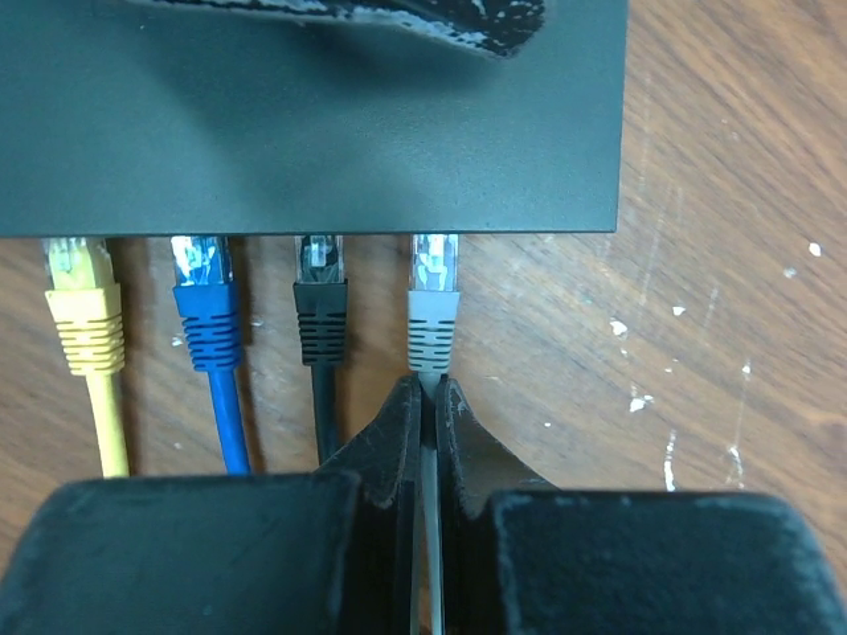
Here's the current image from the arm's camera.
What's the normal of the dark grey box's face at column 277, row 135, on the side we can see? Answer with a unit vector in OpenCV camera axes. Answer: [0.10, 0.18, -0.98]
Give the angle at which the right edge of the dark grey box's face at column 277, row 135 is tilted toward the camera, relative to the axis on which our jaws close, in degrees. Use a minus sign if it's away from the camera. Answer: -7
